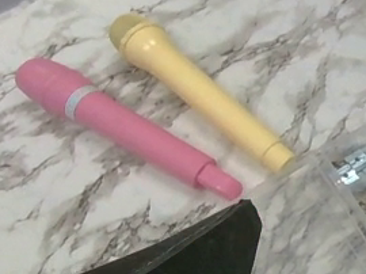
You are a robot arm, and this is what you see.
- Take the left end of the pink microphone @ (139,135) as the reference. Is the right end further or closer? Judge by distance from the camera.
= Closer.
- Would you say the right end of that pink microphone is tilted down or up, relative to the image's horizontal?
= Down.
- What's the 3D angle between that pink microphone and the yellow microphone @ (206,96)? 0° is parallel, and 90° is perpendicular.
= 10°.
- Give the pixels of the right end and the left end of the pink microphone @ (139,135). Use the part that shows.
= (239,194) and (20,65)
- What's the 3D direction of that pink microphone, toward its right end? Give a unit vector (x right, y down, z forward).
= (0.76, 0.48, -0.44)
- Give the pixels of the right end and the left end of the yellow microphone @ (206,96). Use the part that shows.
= (285,163) and (115,20)
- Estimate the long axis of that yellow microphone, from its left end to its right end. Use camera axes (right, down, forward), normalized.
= (0.65, 0.61, -0.46)
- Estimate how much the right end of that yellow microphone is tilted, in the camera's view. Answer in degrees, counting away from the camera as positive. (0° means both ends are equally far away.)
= -30
